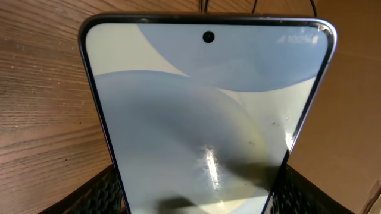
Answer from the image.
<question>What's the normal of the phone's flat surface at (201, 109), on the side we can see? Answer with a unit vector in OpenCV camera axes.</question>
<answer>(0.00, 0.50, -0.87)</answer>
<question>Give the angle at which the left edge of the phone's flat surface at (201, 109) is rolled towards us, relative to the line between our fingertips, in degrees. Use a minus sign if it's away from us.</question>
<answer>0</answer>
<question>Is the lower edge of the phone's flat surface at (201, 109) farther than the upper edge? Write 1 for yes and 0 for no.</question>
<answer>1</answer>
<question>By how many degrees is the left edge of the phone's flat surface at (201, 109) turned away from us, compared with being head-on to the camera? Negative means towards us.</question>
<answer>-3</answer>
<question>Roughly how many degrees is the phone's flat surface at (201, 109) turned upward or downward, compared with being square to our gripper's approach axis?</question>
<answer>Downward by 4 degrees.</answer>
